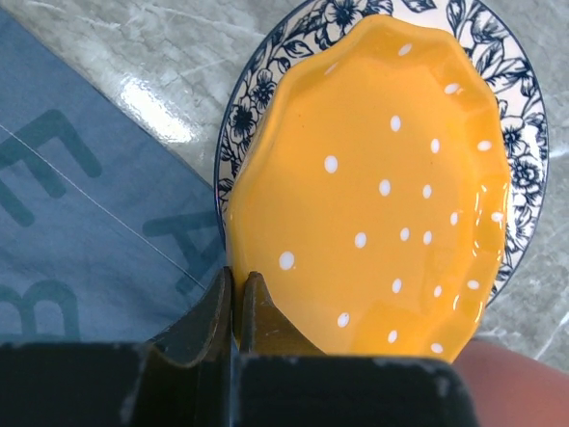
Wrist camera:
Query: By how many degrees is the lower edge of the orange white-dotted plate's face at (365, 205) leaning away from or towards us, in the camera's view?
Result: Away by 10 degrees
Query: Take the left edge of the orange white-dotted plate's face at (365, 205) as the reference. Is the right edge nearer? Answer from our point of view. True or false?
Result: False
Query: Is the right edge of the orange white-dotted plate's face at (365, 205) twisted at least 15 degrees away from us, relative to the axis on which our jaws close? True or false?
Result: True
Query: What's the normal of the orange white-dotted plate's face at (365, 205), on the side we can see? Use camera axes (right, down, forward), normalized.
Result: (0.54, 0.13, -0.83)
